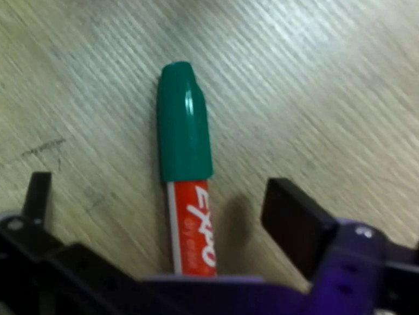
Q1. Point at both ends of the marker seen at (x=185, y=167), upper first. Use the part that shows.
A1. (x=176, y=62) and (x=194, y=276)

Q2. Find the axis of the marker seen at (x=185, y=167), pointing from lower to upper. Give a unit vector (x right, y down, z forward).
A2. x=-0.09, y=-0.99, z=0.08

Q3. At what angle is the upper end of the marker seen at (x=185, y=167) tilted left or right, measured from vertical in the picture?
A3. left by 5 degrees

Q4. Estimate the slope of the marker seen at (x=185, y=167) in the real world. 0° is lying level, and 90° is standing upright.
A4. 2 degrees

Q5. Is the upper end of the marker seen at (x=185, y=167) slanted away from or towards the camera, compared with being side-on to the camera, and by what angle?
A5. away by 4 degrees

